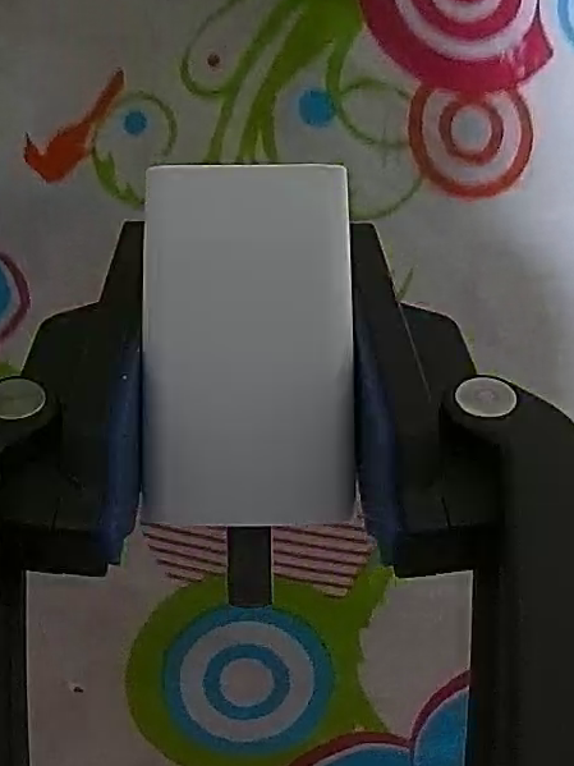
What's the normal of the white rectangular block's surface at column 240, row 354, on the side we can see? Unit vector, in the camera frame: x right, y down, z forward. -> x=-0.03, y=0.08, z=-1.00
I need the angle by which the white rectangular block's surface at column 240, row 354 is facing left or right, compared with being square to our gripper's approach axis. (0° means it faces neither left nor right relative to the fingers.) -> Left by 6°.
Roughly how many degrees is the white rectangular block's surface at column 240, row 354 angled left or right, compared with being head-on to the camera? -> Left by 5°.
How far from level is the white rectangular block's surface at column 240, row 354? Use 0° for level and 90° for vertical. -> 3°.
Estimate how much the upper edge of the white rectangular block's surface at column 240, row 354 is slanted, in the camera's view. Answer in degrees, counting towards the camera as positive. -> 2
